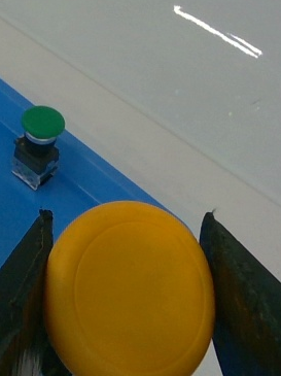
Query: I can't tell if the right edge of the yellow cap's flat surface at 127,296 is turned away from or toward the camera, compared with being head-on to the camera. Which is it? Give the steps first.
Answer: Normal (right, down, forward): x=0.29, y=-0.37, z=-0.88
Result: away
